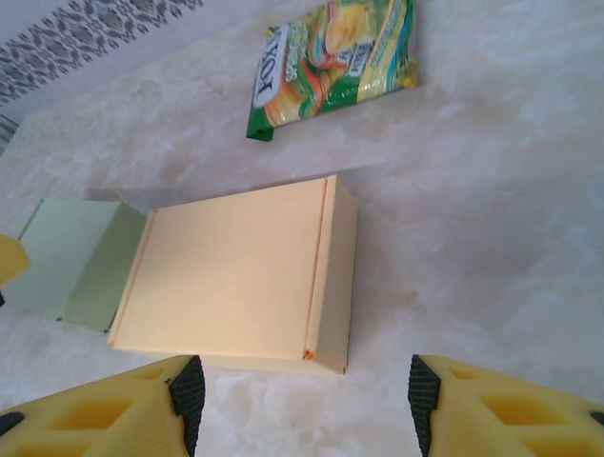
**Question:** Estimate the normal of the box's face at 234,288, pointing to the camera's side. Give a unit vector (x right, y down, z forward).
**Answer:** (-0.46, -0.45, -0.76)

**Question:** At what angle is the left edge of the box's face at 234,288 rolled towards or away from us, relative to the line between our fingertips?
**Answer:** away from us by 27 degrees

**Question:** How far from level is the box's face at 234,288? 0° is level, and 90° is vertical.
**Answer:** 0 degrees

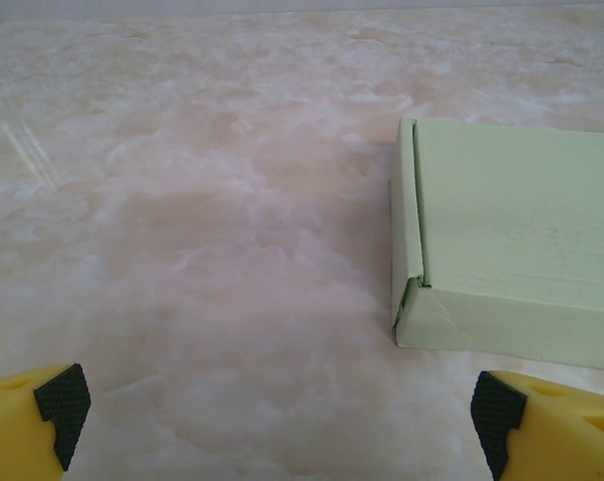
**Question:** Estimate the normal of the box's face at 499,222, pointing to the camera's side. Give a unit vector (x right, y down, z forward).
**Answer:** (0.02, -0.62, -0.78)

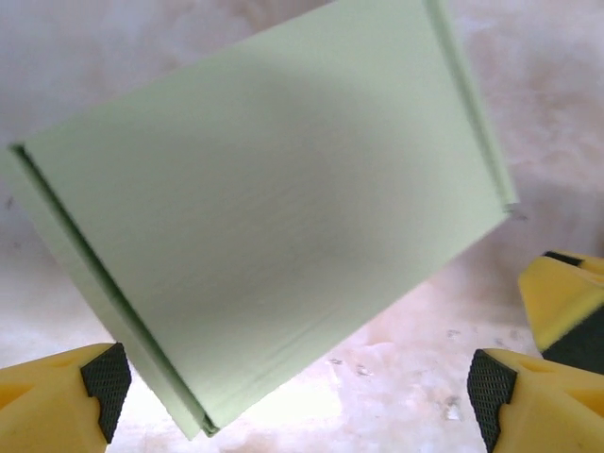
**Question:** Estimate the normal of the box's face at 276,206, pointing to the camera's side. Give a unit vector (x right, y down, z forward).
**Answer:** (0.36, 0.03, -0.93)

